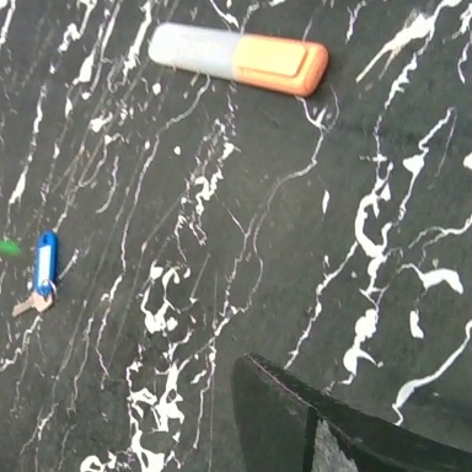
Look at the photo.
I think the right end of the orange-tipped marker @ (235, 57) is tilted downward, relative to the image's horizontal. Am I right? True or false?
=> true
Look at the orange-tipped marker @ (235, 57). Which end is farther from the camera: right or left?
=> the left end
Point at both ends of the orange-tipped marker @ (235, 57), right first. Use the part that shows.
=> (324, 73) and (150, 42)
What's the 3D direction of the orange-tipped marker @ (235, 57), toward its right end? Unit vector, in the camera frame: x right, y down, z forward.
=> (0.69, 0.37, -0.62)
